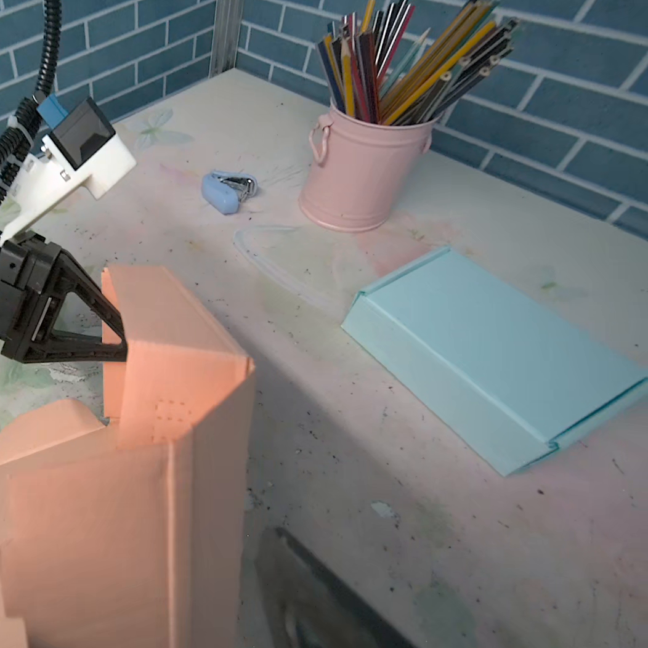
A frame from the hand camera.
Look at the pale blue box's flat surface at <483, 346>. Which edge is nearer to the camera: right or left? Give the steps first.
Normal (right, down, forward): [0.28, -0.61, -0.74]
Result: The left edge.
